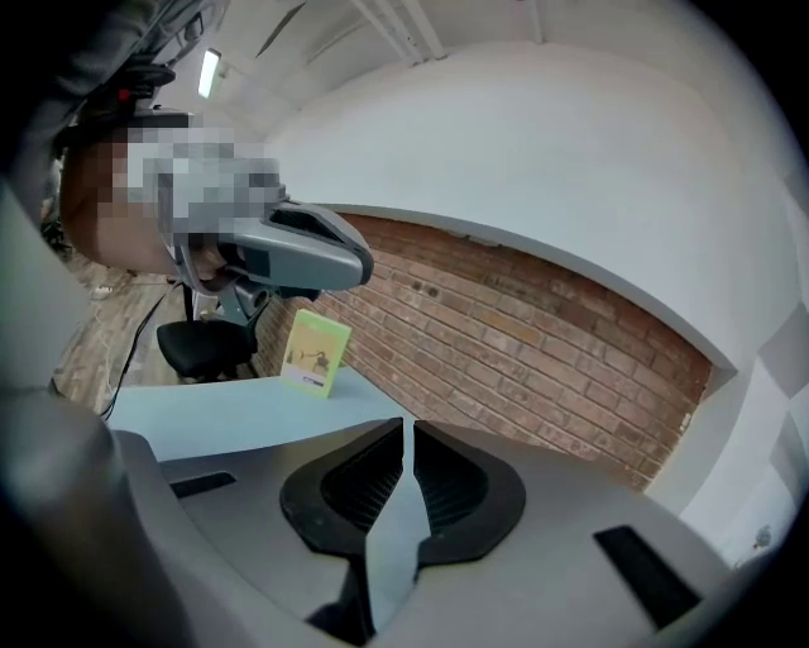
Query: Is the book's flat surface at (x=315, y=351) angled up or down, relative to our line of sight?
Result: down
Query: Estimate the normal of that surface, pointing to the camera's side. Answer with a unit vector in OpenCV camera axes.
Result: (0.15, 0.22, -0.96)
